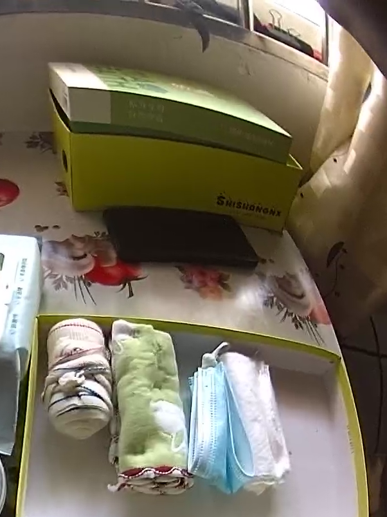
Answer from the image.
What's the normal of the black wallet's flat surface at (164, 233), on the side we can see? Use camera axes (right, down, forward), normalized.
[0.27, -0.72, -0.64]
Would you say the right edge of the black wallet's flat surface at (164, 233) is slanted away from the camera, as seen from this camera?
Yes
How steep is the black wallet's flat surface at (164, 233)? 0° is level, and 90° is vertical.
1 deg
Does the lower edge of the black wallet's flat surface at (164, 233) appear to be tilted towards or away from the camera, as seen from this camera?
Towards
